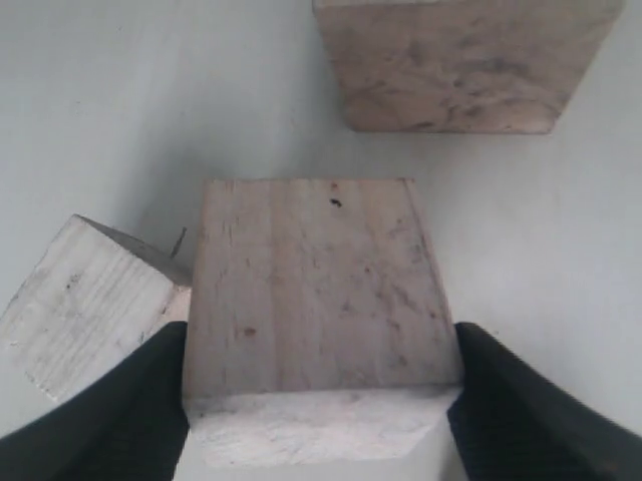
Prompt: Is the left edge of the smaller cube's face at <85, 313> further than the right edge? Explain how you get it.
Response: Normal (right, down, forward): x=-0.19, y=-0.17, z=-0.97
Result: yes

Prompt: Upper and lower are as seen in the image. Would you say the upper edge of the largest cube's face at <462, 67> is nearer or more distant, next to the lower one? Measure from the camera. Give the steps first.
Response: Normal (right, down, forward): x=-0.11, y=0.97, z=-0.21
Result: nearer

